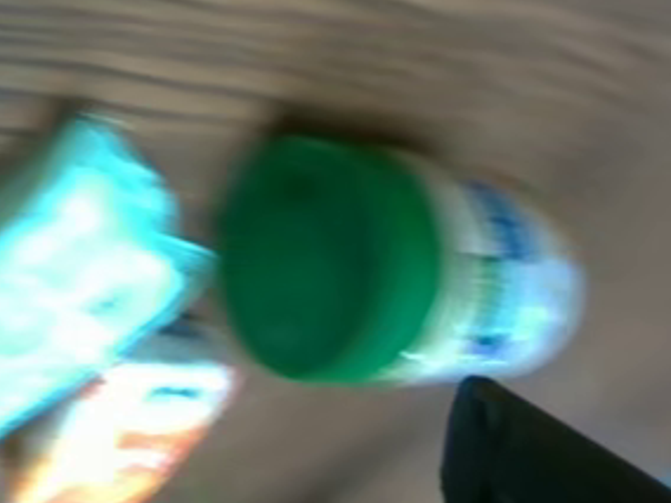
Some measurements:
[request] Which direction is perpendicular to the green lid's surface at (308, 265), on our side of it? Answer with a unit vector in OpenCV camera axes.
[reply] x=-0.62, y=0.04, z=-0.78
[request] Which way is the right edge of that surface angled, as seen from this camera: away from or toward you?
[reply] toward me
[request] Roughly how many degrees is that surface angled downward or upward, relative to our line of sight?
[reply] 4 degrees downward
